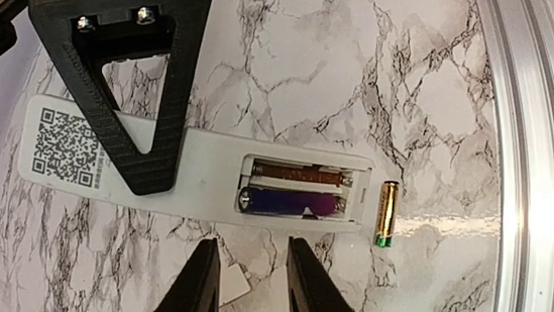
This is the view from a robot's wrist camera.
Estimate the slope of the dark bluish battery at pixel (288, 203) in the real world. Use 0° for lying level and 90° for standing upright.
48°

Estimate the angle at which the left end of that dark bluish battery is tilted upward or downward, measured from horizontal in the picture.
4° upward

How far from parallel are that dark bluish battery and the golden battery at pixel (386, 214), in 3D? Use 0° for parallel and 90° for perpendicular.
84°

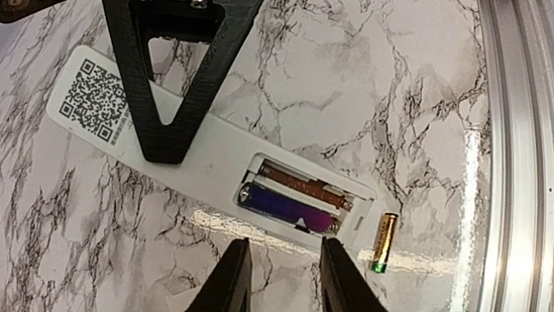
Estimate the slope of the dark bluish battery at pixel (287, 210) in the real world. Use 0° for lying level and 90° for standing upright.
35°

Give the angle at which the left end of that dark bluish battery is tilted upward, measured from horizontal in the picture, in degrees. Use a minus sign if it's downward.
20

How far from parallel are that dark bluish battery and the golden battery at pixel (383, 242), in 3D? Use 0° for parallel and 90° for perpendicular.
89°

